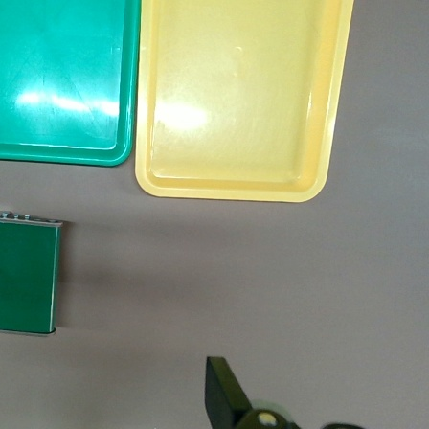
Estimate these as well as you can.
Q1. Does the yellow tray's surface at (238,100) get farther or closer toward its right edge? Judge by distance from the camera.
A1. farther

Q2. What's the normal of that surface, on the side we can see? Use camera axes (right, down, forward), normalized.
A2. [0.23, 0.17, -0.96]

